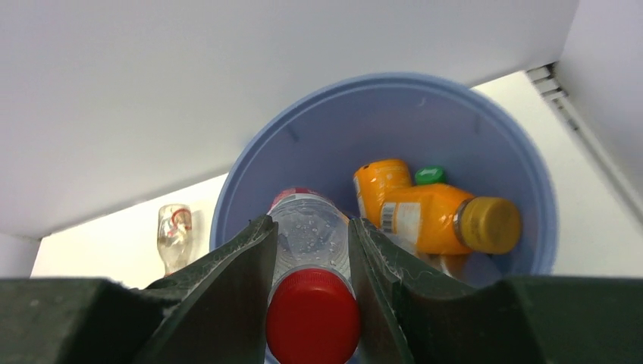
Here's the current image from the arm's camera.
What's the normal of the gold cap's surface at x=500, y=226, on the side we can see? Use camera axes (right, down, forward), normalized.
[-0.19, -0.08, -0.98]
